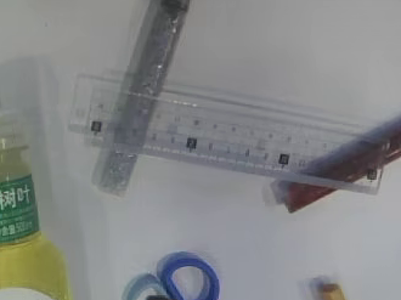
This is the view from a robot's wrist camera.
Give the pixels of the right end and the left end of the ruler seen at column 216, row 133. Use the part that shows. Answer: column 385, row 163 and column 72, row 107
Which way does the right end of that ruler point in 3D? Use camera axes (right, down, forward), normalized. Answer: x=0.90, y=0.17, z=0.40
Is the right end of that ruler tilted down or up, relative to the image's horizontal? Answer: Down.
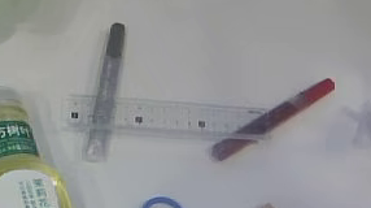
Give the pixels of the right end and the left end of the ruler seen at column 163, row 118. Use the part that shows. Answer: column 265, row 125 and column 62, row 110
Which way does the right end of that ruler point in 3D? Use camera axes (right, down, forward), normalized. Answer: x=0.98, y=0.08, z=0.18
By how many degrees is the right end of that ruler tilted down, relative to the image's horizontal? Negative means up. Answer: 4
